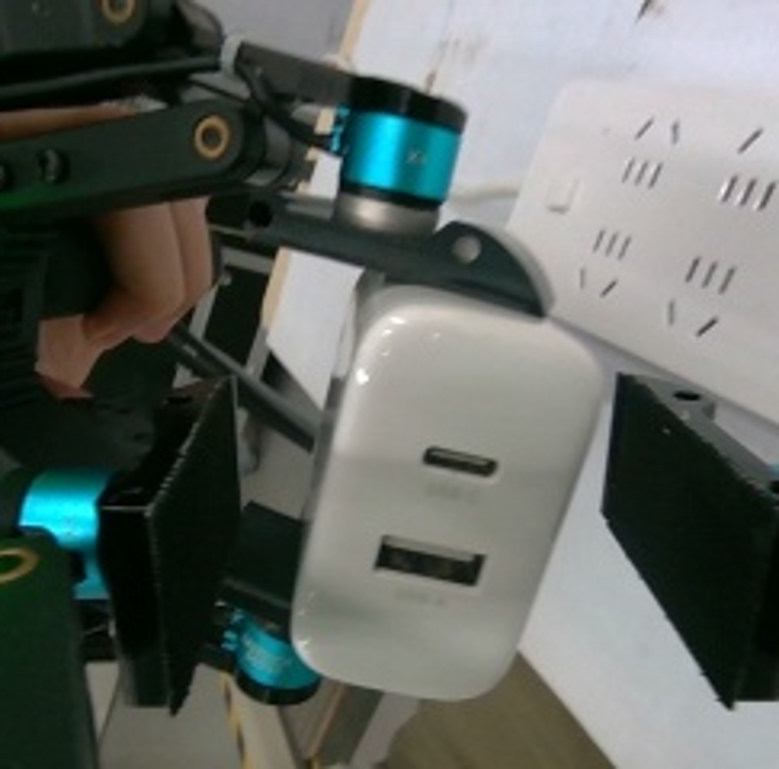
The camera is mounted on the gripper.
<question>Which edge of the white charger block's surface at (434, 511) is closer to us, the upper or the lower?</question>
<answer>Upper.</answer>
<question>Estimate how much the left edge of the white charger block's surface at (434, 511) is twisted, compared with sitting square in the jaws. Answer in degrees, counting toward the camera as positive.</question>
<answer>-5</answer>
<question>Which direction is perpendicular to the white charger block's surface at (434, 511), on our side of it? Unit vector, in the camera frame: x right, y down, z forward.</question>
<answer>(-0.03, 0.28, -0.96)</answer>
